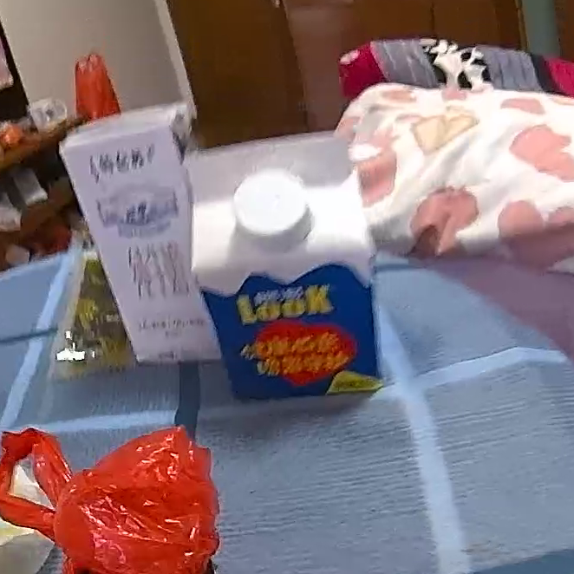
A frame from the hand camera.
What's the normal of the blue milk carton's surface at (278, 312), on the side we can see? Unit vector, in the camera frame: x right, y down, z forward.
(0.01, 0.56, -0.83)
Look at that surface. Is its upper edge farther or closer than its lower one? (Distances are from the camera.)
closer
